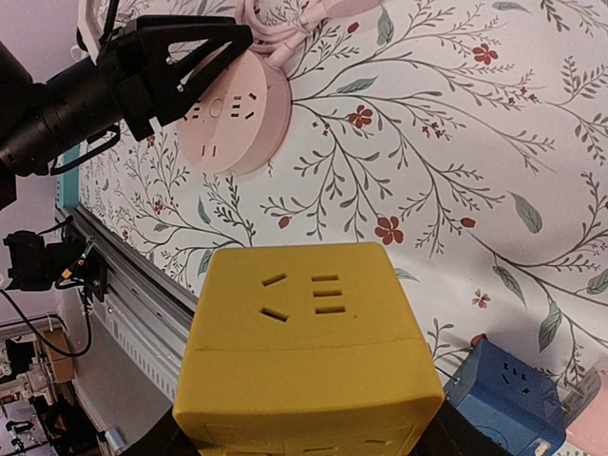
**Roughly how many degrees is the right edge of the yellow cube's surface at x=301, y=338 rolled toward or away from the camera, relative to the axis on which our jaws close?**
1 degree away

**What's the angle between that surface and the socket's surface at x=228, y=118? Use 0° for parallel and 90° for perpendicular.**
68 degrees

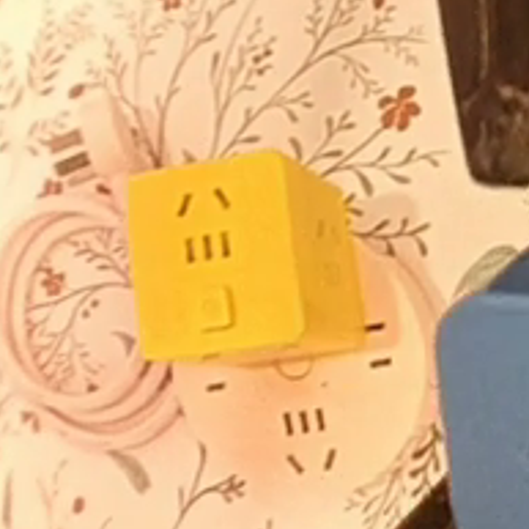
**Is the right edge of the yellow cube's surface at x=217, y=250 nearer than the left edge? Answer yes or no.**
Yes

